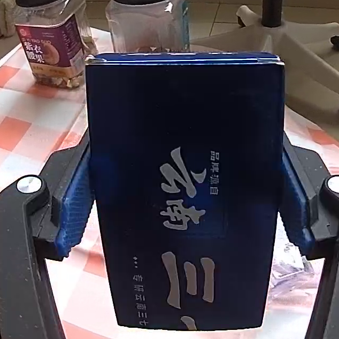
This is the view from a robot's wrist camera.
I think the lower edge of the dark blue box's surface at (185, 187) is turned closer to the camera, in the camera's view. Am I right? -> nope
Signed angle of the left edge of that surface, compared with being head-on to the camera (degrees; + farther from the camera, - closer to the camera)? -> 3
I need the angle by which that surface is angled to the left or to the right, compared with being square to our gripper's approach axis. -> 3 deg left
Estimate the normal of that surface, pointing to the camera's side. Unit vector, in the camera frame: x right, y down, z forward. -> [-0.10, 0.36, -0.93]
